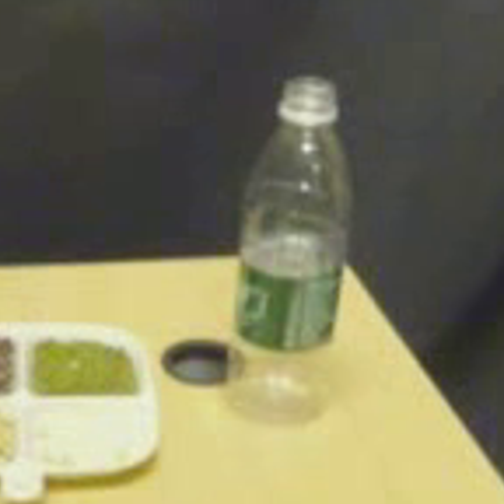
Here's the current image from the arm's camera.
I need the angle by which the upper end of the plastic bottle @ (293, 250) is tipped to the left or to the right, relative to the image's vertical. 6° right
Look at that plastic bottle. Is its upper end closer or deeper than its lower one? Closer
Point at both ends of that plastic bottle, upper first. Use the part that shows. (308, 78) and (273, 422)
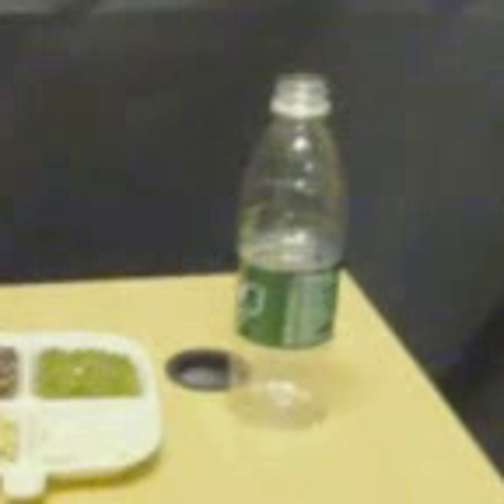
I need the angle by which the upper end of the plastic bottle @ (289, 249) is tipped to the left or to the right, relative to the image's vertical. 5° right
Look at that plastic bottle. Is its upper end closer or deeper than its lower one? Closer
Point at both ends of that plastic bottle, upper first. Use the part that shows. (302, 74) and (273, 423)
